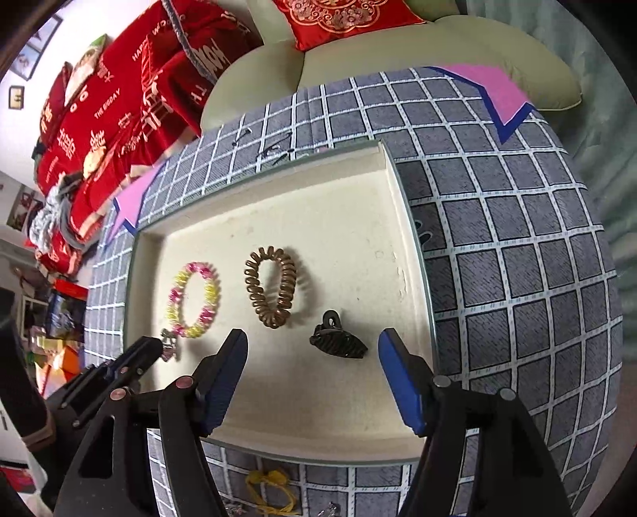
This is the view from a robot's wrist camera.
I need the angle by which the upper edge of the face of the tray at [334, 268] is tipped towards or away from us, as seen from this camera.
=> 16° away from us
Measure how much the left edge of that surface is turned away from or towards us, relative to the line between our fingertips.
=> 20° away from us
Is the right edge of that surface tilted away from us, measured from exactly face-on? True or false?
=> false
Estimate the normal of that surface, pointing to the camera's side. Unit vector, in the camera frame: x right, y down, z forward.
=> x=-0.31, y=-0.31, z=-0.90
